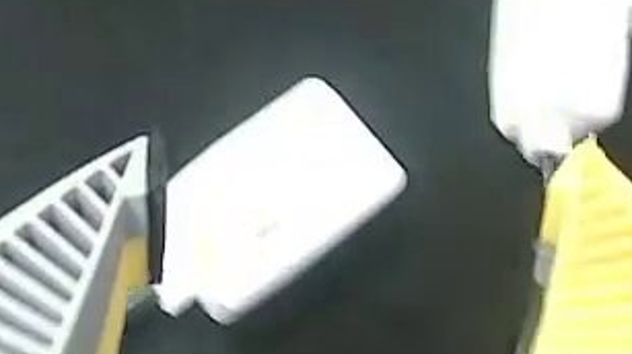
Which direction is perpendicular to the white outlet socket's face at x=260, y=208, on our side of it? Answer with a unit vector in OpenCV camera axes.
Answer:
(0.14, -0.30, -0.95)
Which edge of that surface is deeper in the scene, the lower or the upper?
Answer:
Upper
